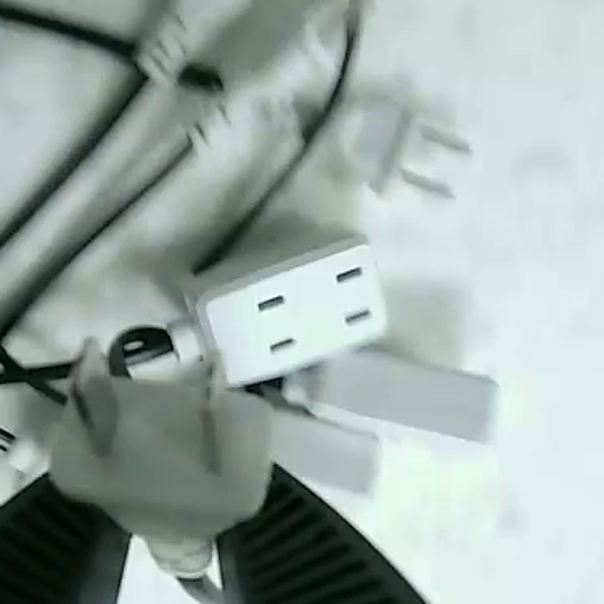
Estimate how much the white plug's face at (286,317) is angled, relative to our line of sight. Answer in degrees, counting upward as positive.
-18
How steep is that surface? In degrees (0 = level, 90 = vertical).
3°
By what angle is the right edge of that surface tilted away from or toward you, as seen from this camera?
away from me by 12°
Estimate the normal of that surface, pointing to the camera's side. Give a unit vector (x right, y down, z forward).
(0.22, 0.28, -0.93)
